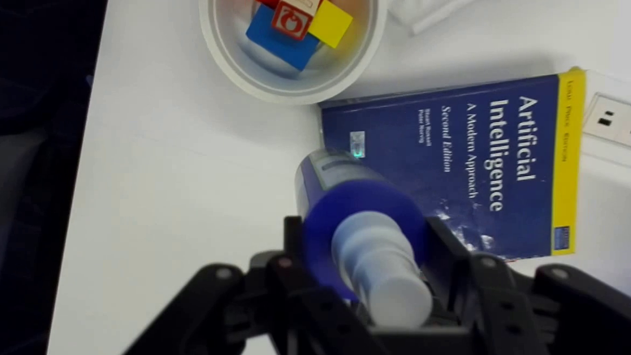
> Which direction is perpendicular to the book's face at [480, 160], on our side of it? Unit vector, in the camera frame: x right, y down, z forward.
x=0.04, y=0.27, z=-0.96
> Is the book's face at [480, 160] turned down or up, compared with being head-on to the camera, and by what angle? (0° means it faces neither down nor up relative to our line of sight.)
15° down
